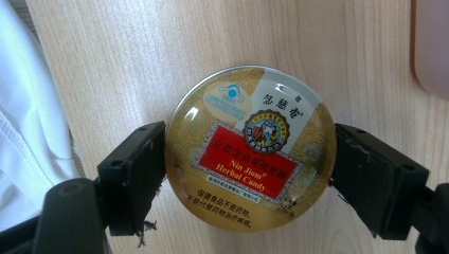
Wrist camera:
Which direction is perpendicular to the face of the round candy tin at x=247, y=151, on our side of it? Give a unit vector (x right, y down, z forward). [0.00, 0.21, -0.98]
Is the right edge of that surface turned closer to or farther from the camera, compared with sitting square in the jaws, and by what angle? 0°
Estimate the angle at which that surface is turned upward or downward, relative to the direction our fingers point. upward by 6°
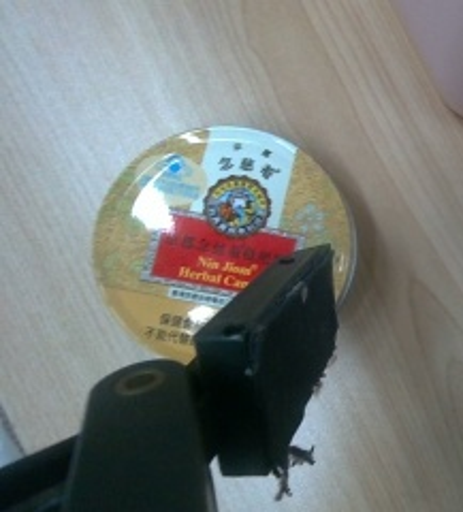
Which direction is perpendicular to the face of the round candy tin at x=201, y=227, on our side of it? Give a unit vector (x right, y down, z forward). [-0.29, -0.08, -0.95]
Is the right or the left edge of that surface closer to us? the right edge
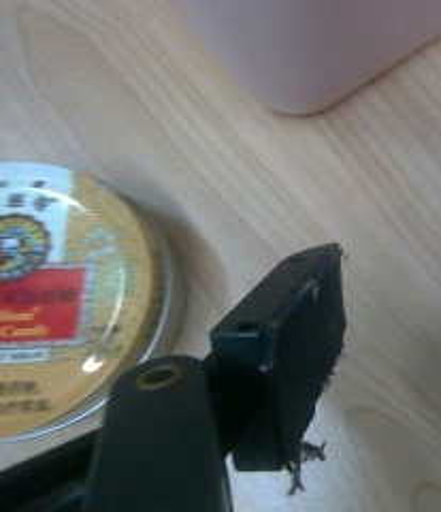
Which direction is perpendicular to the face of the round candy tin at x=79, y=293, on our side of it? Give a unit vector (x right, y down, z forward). [-0.32, -0.24, -0.92]
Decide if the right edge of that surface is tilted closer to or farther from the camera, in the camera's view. closer to the camera
